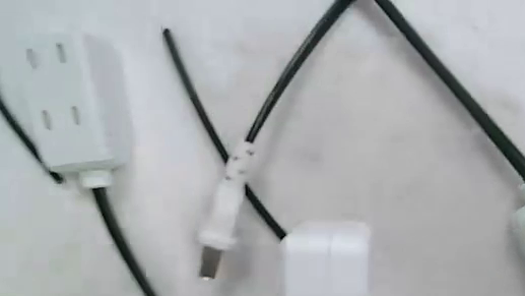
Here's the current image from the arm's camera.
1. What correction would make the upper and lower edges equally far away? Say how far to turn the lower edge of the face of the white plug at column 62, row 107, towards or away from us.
Turn it away from us by 3 degrees.
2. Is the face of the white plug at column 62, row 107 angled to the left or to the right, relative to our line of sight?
To the left.
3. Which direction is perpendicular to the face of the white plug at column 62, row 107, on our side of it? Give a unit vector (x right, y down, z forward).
[-0.29, 0.00, -0.96]
